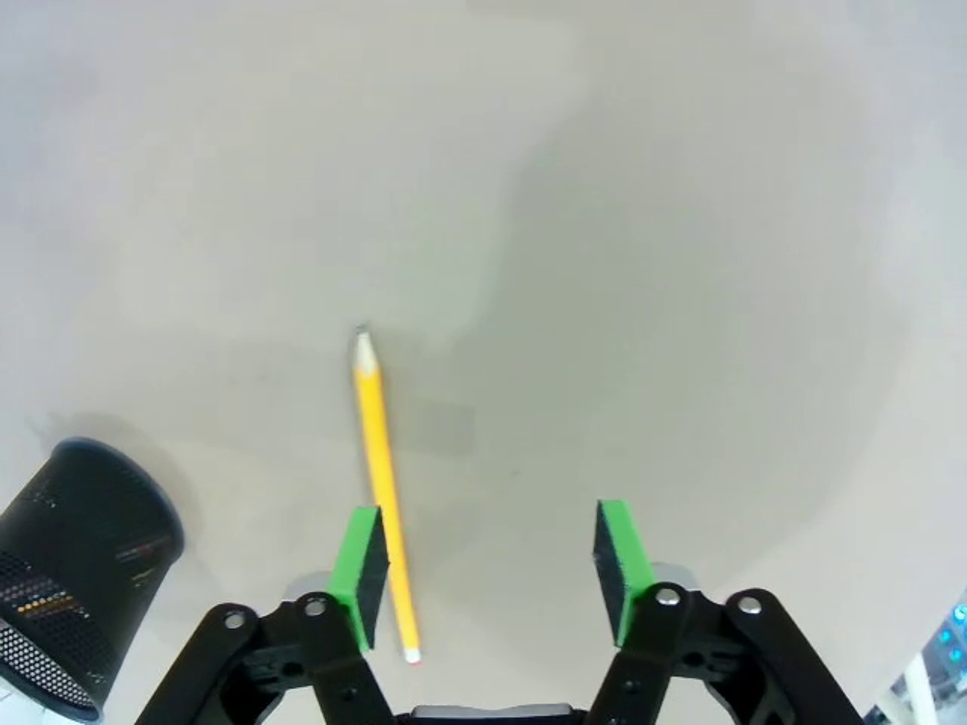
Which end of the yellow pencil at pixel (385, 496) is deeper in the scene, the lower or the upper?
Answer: lower
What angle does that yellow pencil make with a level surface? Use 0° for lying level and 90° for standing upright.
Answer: 0 degrees
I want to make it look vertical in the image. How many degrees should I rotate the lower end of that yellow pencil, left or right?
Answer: turn it 9 degrees left
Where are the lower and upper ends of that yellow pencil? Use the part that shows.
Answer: (415, 662) and (362, 328)
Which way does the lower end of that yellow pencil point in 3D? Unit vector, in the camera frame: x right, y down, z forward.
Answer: [0.02, 0.90, 0.44]
